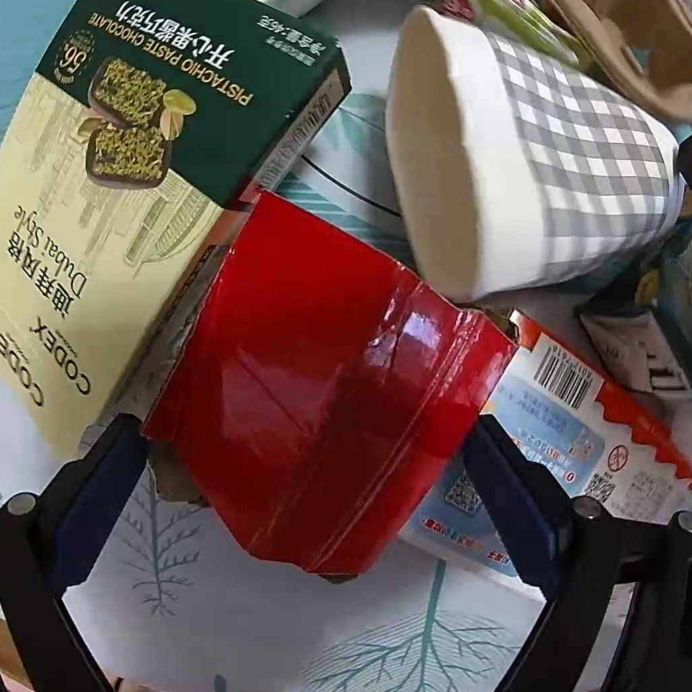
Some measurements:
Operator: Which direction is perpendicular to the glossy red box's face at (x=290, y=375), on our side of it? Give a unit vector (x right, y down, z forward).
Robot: [-0.29, 0.06, -0.95]
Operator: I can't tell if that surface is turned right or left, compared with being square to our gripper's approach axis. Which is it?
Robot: left
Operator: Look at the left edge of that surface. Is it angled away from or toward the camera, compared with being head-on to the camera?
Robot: away from the camera
